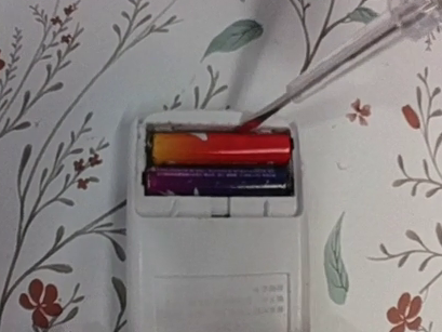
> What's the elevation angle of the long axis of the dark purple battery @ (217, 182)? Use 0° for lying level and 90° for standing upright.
1 deg
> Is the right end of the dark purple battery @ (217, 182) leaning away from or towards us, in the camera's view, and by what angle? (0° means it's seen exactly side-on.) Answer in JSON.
{"direction": "away", "degrees": 7}
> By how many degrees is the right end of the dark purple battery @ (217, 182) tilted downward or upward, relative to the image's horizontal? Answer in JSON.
{"direction": "none", "degrees": 0}
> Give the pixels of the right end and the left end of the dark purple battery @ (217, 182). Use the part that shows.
(291, 182) and (144, 182)
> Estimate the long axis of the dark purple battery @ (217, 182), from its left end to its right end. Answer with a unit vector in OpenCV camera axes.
x=0.99, y=0.00, z=0.13
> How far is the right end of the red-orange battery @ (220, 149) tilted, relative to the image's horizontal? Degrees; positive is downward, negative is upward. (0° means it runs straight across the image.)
1
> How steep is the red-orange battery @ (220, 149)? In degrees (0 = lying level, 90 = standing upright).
2 deg
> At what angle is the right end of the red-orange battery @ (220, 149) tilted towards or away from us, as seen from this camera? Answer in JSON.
{"direction": "away", "degrees": 6}
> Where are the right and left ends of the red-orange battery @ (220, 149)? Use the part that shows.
(291, 150) and (149, 148)
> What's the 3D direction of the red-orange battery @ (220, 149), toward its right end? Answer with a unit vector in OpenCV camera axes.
x=0.99, y=0.01, z=0.11
